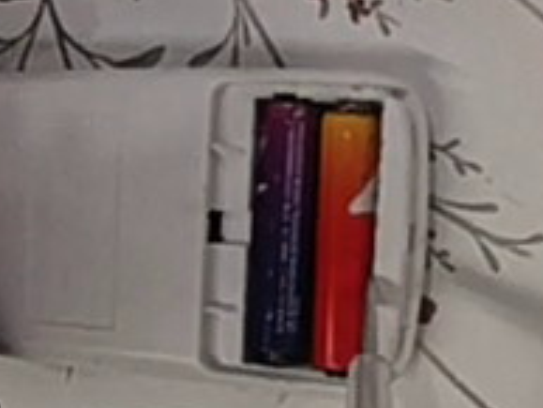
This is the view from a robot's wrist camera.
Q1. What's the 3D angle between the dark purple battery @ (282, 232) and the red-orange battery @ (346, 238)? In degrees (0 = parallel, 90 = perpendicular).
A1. 1°

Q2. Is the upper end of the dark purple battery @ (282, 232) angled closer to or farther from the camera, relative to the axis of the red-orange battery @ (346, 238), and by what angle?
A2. Closer by 1°

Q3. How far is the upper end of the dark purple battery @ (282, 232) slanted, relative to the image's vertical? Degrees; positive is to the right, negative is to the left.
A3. 4

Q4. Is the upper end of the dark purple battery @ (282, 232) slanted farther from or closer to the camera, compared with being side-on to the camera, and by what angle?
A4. Closer by 4°

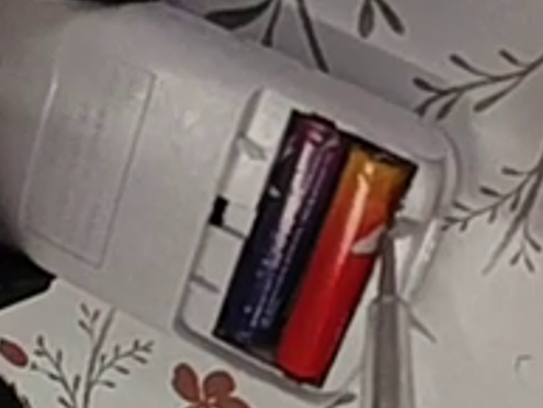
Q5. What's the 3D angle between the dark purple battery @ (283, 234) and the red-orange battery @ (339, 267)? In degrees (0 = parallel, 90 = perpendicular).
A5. 1°

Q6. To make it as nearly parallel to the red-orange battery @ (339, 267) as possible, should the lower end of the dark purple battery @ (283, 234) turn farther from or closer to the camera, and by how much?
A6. 0°

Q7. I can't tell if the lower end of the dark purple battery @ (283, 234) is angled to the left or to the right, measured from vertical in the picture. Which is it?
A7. Left

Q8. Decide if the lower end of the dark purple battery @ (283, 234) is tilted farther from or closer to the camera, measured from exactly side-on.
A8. Farther

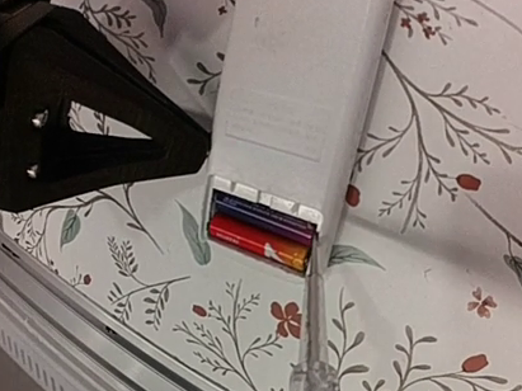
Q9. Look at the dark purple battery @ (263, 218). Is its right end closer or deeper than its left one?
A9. Closer

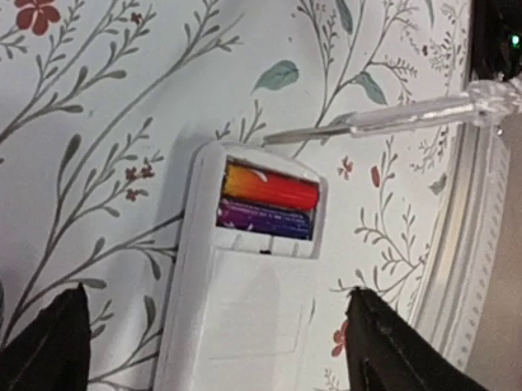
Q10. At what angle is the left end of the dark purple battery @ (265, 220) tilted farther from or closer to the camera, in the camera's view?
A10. Closer by 44°

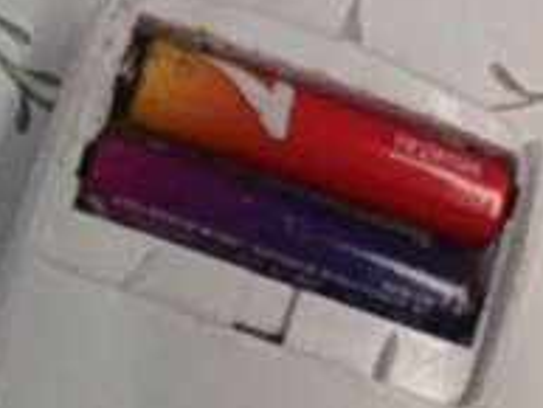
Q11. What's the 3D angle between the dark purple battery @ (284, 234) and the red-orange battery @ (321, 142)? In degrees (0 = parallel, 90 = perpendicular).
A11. 2°

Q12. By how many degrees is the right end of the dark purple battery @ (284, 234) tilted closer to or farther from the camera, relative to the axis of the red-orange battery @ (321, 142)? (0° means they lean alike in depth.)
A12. Farther by 2°

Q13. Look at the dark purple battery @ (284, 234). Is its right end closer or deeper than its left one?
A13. Deeper

